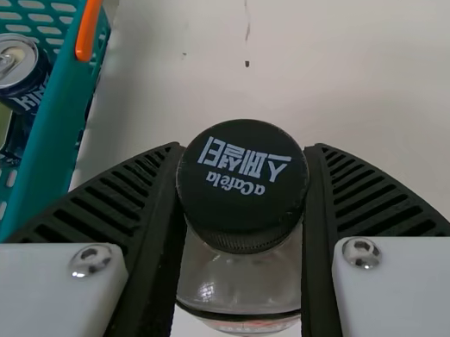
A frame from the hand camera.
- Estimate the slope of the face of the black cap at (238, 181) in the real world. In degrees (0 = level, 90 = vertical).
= 16°
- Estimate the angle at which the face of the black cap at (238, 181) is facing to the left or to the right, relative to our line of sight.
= 5° left
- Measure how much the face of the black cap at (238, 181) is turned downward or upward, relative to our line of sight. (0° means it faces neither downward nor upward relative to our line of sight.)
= 28° up
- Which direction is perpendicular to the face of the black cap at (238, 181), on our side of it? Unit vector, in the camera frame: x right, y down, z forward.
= x=-0.10, y=-0.50, z=-0.86
